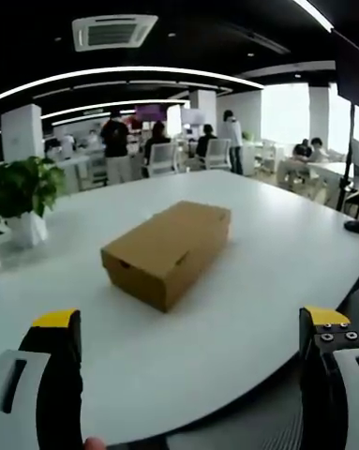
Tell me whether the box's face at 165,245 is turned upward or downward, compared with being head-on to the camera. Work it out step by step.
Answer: Normal (right, down, forward): [-0.05, -0.88, -0.46]
Result: up
